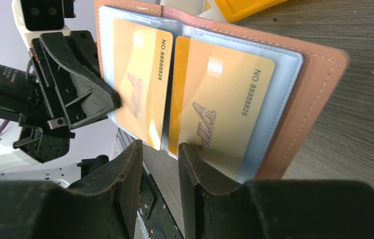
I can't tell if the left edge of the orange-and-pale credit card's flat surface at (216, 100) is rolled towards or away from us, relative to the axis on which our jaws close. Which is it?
Away
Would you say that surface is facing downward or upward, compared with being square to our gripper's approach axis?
Up
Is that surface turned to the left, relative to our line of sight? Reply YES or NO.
YES
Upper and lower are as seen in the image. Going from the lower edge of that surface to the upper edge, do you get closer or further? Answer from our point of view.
Closer
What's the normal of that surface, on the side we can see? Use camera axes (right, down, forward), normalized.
[-0.57, 0.34, -0.75]
